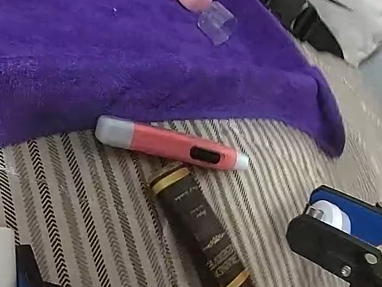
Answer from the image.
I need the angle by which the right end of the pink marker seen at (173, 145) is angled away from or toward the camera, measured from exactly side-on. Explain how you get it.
Ends: right (249, 164); left (96, 129)
Axis, left to right (right, down, forward): (0.82, 0.18, 0.55)
Result: away from the camera by 32 degrees
